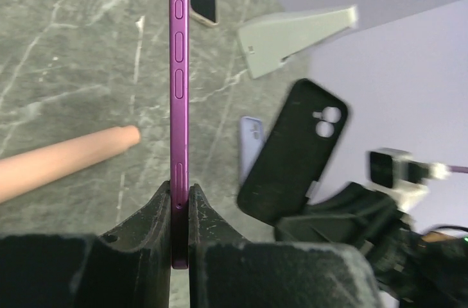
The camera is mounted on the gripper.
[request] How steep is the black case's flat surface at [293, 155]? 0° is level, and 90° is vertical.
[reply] 37°
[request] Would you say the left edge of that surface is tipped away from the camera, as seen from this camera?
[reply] nope
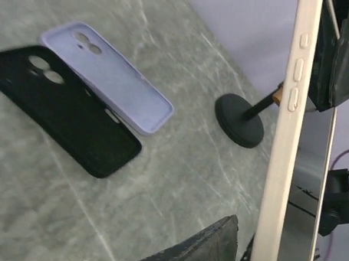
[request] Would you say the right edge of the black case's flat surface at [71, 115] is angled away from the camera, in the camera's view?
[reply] yep
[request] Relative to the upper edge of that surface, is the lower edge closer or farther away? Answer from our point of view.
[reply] closer
